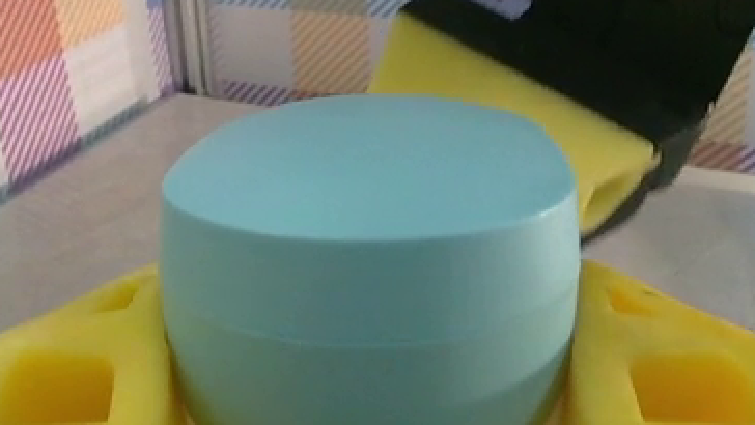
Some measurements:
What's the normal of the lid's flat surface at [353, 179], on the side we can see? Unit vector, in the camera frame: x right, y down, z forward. [-0.01, -0.91, -0.40]
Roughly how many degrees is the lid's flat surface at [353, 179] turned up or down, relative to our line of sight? 68 degrees up
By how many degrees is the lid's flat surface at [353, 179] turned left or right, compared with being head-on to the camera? 3 degrees left
